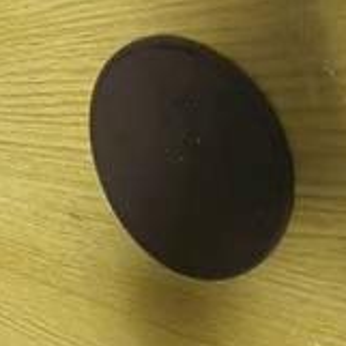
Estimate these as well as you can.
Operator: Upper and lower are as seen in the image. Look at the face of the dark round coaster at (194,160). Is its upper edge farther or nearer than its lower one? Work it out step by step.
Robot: Normal (right, down, forward): [-0.60, 0.29, -0.74]
Result: Nearer
